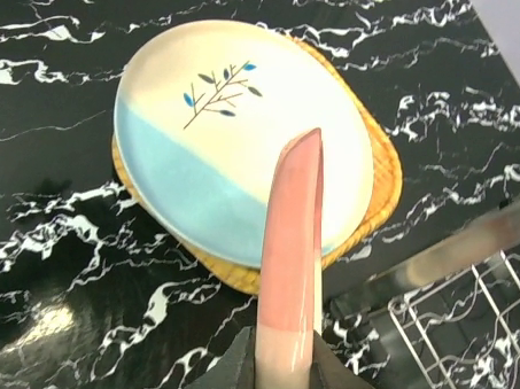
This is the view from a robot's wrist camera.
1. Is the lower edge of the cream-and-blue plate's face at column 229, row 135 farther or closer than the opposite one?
Closer.
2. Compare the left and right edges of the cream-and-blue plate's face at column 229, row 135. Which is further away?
Right.
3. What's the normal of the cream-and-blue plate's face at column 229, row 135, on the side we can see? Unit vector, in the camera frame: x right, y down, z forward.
[0.30, -0.42, -0.85]
